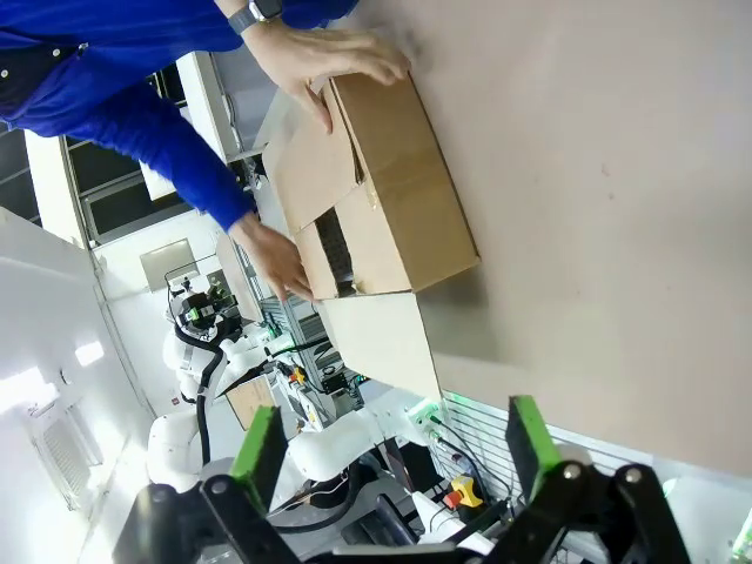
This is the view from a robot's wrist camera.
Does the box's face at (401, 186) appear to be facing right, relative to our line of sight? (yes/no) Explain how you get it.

Normal (right, down, forward): (0.45, -0.08, -0.89)
Result: Yes

